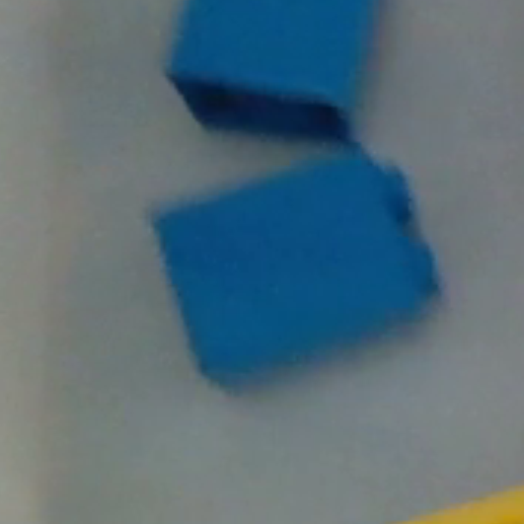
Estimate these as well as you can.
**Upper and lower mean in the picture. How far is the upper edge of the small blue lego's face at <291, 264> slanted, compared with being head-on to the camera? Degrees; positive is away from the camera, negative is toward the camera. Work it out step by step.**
Normal (right, down, forward): x=-0.17, y=-0.21, z=-0.96
Result: 12

